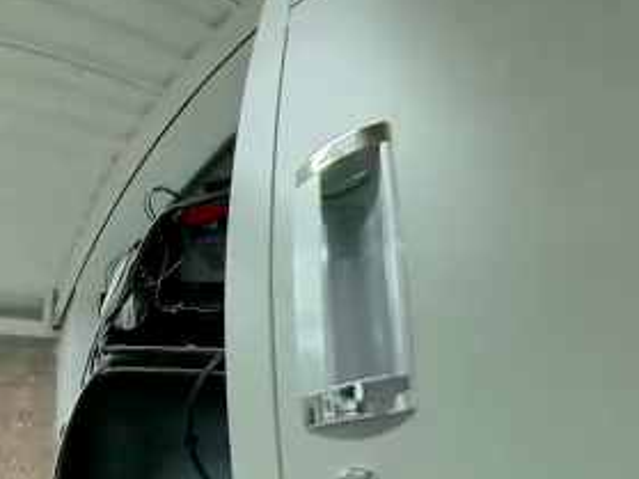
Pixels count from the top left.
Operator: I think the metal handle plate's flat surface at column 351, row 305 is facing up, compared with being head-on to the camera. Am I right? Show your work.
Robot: Normal (right, down, forward): (-0.66, -0.41, -0.63)
Result: yes
